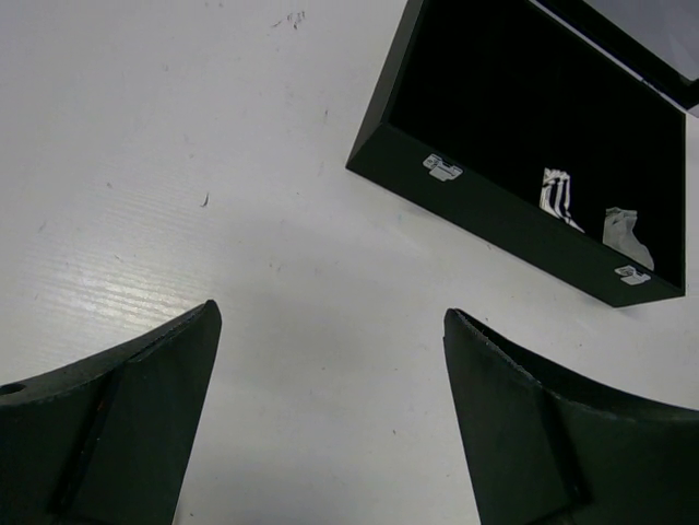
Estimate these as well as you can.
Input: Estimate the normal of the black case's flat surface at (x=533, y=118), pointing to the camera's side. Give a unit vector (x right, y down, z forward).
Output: (0.32, -0.22, -0.92)
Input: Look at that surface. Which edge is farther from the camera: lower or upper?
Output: upper
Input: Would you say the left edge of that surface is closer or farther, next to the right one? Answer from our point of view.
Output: closer
